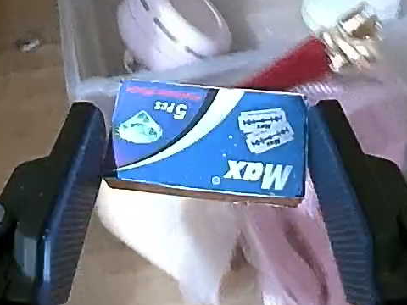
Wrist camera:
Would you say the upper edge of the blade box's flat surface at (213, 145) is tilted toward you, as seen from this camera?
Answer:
no
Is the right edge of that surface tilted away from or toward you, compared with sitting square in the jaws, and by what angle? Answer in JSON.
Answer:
{"direction": "away", "degrees": 1}
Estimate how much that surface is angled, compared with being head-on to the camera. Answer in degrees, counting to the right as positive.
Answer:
2
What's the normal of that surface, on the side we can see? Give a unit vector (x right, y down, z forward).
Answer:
[0.02, -0.39, -0.92]
